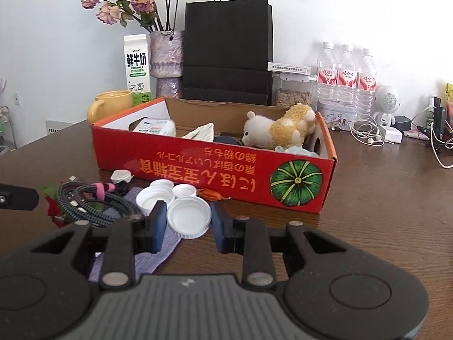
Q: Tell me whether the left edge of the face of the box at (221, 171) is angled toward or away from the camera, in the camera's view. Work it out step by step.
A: Normal (right, down, forward): x=-0.27, y=0.47, z=-0.84
Result: away from the camera
